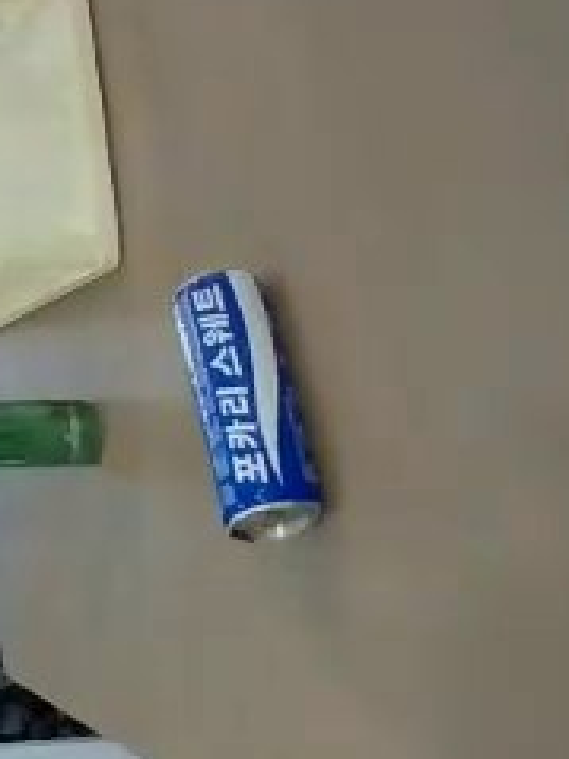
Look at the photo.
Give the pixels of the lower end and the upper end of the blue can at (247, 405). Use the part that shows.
(281, 539) and (207, 273)
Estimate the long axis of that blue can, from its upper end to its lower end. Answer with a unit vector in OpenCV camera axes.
x=0.27, y=0.90, z=-0.35
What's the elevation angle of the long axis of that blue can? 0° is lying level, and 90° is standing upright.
3°.
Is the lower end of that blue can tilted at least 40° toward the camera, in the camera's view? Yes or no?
No.
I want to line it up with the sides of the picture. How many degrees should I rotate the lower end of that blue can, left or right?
Turn it 16° left.
